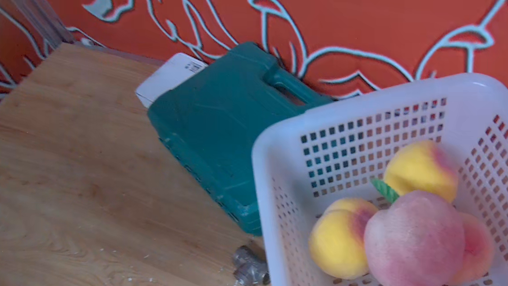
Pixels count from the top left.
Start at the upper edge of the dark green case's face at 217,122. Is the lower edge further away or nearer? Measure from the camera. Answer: Nearer
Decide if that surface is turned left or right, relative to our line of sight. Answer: Left
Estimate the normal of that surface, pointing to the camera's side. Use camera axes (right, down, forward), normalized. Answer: x=-0.29, y=-0.69, z=-0.67
